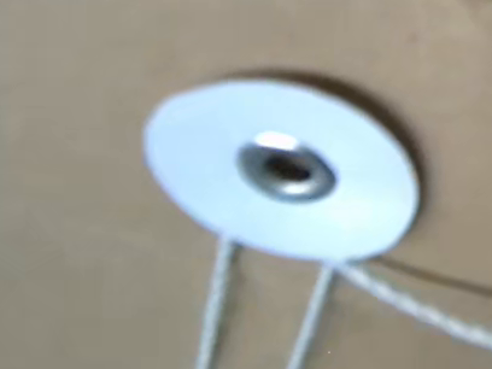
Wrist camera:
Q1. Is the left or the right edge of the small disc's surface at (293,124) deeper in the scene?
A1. left

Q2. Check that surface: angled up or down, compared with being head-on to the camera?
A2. down

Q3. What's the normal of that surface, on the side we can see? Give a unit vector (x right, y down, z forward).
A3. (-0.36, 0.76, -0.53)

